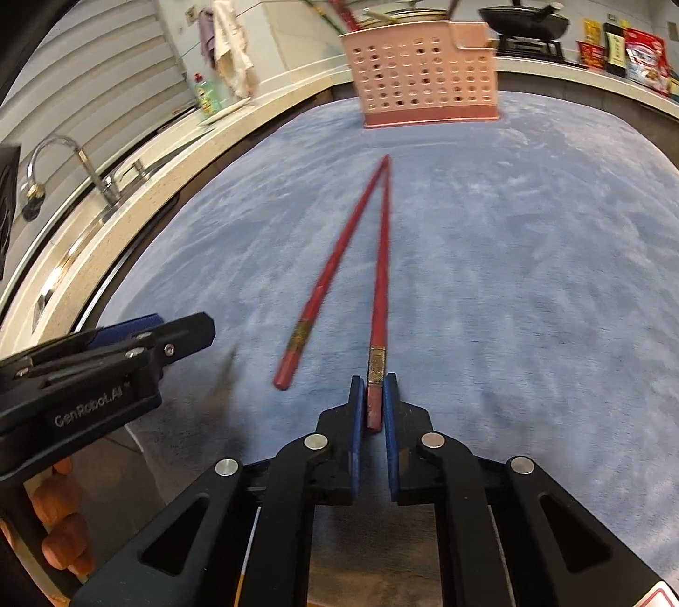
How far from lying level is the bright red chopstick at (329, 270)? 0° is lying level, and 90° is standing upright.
1°
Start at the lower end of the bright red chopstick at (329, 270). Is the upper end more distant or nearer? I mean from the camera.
more distant
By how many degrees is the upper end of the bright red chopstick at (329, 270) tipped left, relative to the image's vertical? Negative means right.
-25
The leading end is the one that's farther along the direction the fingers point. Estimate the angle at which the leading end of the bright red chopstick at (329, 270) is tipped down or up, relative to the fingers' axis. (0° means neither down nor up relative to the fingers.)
up by 42°
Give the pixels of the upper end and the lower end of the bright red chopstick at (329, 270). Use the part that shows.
(388, 155) and (278, 389)
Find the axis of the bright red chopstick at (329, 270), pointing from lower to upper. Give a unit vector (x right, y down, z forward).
x=0.31, y=-0.79, z=0.52
